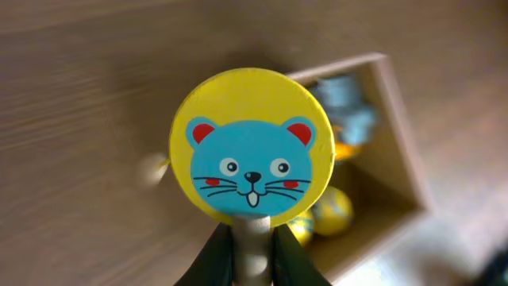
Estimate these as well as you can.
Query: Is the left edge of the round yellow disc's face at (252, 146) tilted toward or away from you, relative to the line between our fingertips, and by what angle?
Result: 5 degrees away
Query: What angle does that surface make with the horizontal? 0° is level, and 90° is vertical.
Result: 31 degrees
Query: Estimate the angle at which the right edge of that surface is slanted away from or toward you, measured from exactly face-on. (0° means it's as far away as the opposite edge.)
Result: 6 degrees toward
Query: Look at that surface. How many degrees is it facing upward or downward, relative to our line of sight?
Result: 10 degrees down
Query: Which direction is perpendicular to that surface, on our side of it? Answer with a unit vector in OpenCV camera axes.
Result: x=-0.09, y=0.15, z=-0.98
